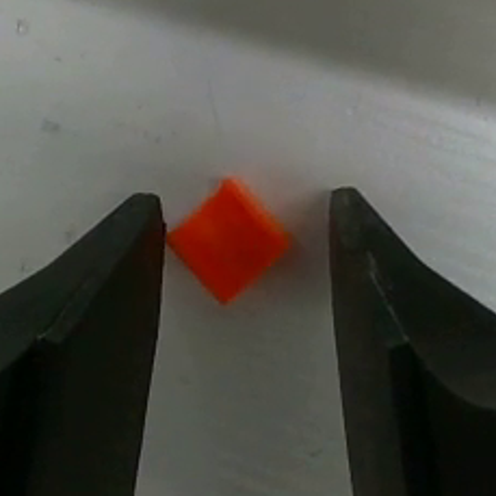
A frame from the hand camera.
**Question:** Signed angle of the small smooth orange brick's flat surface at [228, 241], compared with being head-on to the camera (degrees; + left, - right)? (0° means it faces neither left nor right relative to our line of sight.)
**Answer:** 12

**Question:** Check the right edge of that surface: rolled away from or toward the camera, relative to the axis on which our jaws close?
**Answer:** toward the camera

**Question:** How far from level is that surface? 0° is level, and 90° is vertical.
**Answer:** 2°

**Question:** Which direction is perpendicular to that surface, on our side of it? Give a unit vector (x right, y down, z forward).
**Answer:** x=-0.18, y=0.07, z=-0.98

